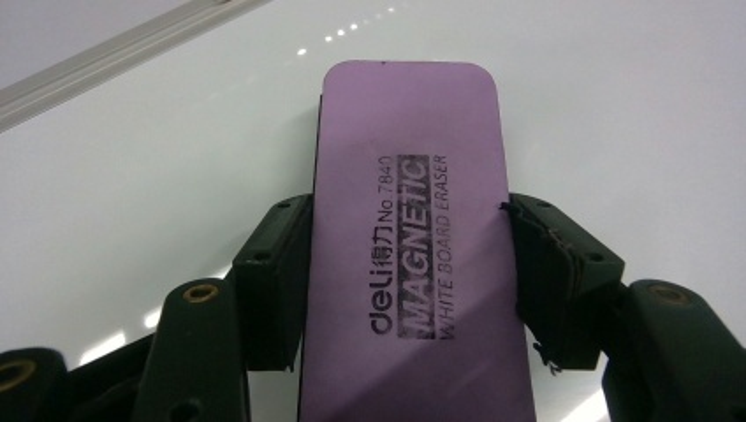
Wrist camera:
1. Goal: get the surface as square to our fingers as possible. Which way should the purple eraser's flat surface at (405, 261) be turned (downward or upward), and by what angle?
turn it down by 38 degrees
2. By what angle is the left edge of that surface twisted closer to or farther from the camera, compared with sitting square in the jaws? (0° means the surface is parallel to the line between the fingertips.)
closer by 1 degree
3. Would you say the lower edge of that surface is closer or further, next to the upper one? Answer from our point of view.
closer
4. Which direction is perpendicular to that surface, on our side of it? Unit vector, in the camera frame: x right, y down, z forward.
(0.02, -0.35, -0.94)
